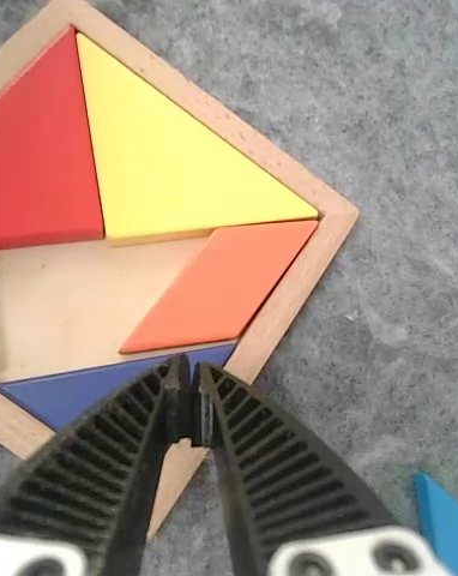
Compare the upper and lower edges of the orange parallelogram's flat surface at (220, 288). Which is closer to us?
lower
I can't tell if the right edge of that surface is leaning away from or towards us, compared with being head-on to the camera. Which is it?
away
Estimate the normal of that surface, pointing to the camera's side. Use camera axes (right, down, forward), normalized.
(0.20, -0.21, -0.96)
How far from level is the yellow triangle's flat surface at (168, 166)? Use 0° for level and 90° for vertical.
0 deg
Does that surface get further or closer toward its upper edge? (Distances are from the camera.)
further
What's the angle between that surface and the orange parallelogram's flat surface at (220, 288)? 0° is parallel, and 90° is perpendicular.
2 deg
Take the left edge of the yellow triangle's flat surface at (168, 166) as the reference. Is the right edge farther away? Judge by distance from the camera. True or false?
true
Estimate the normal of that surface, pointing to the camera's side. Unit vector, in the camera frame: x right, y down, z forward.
(0.23, -0.21, -0.95)
